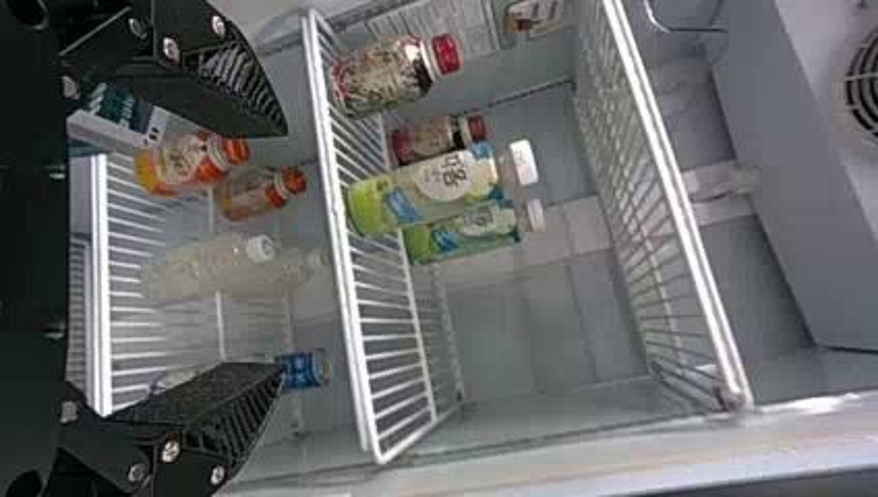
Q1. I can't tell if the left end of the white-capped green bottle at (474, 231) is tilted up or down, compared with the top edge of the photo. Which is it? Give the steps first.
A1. Ends: left (407, 250); right (543, 213)
Result: down

